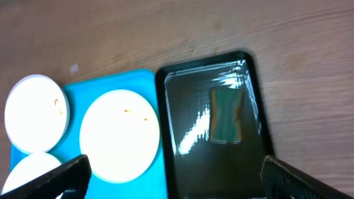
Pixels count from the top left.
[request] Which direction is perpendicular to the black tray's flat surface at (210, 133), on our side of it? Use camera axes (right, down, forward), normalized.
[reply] [-0.25, -0.14, -0.96]
